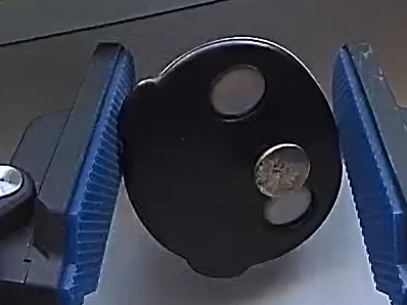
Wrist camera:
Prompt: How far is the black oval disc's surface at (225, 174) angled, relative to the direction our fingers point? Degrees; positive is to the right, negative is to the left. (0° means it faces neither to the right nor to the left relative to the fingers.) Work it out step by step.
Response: Normal (right, down, forward): [0.19, 0.32, -0.93]
Fingers: [0.03, -0.62, 0.79]
Result: 13

